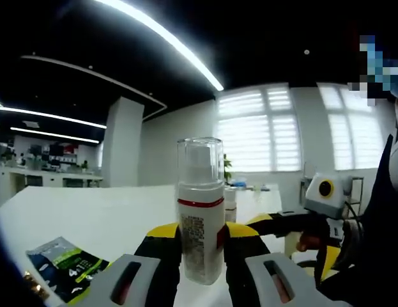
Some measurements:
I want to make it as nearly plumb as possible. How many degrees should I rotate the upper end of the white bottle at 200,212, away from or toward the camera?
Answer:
turn it away from the camera by 5 degrees
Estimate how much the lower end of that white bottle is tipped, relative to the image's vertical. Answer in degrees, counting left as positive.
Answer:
-1
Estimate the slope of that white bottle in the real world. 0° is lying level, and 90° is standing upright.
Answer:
84 degrees
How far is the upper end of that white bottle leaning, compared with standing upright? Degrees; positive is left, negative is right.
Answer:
2
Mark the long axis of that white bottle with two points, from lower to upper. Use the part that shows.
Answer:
202,284 and 198,138
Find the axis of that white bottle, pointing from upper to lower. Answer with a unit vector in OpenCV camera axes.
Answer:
(0.02, 1.00, -0.05)
